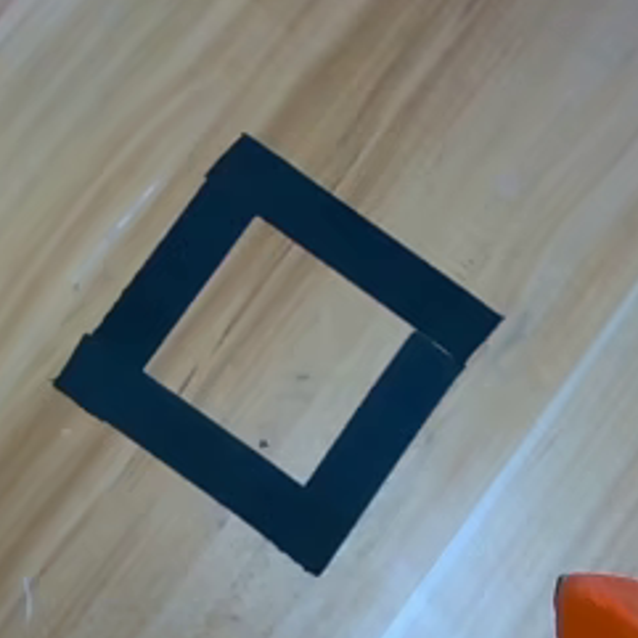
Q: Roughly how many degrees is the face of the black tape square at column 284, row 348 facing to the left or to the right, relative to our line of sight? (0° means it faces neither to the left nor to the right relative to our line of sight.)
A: 5 degrees right
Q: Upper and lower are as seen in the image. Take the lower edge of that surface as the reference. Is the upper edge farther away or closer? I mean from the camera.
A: Farther away
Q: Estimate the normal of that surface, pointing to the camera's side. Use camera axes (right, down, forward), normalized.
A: x=0.11, y=-0.29, z=-0.95
